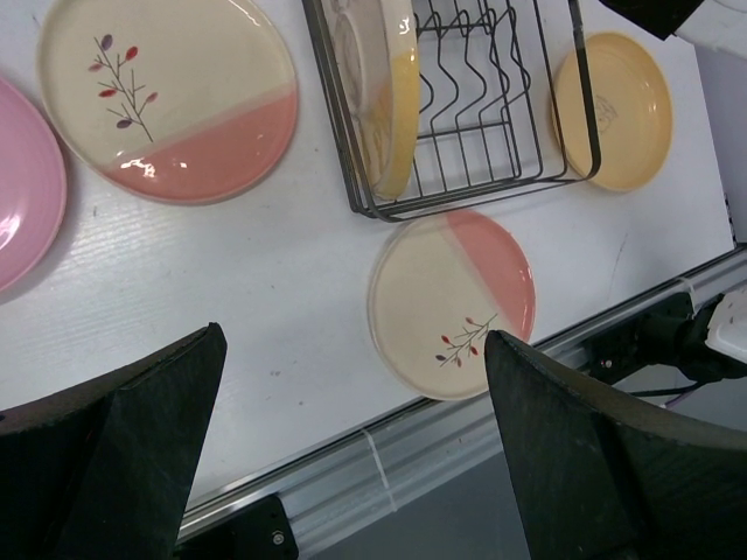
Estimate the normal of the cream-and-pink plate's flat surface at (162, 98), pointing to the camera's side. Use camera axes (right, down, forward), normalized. [0.39, -0.02, -0.92]
